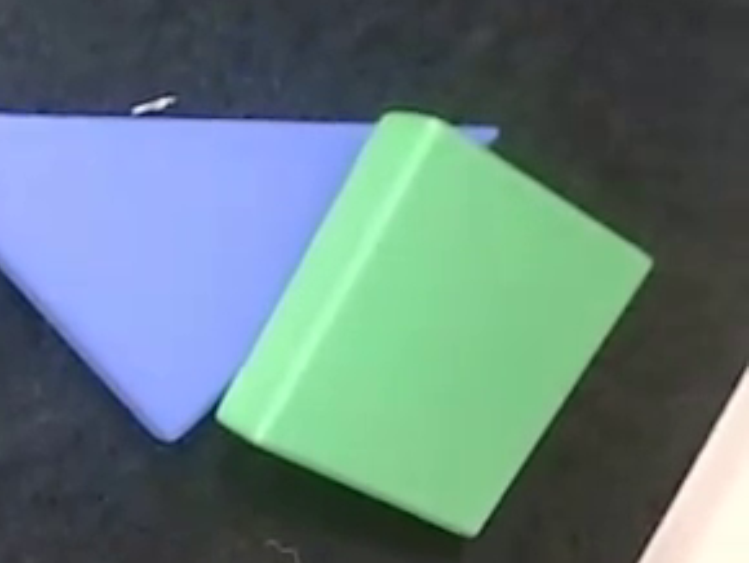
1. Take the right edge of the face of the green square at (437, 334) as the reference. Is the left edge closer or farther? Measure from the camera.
closer
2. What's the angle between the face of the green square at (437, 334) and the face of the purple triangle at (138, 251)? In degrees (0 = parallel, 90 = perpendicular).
9°
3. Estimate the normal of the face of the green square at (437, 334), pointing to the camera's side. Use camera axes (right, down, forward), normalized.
x=0.45, y=0.11, z=-0.89
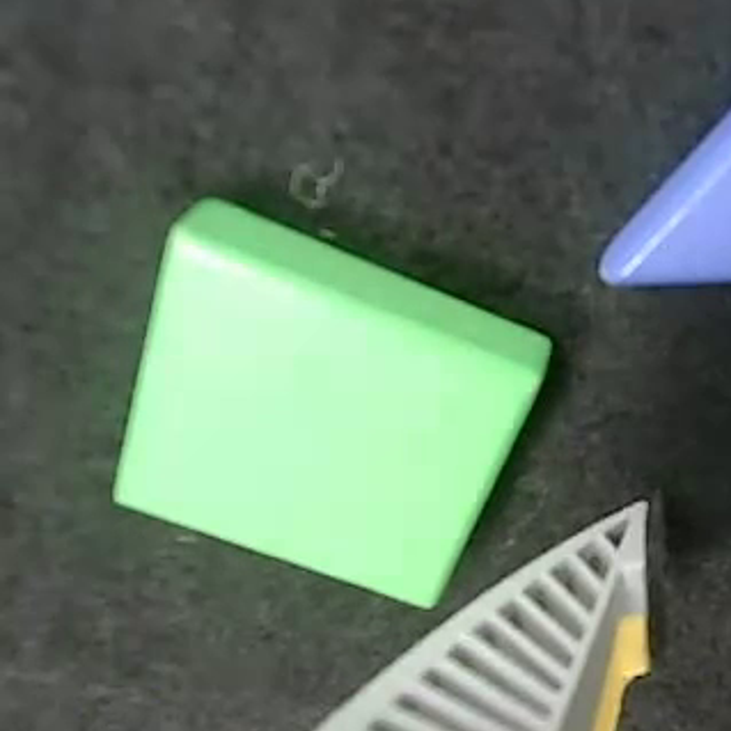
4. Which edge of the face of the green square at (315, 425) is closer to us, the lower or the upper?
upper
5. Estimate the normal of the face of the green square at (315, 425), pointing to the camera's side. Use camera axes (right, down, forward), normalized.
x=-0.27, y=0.53, z=-0.81
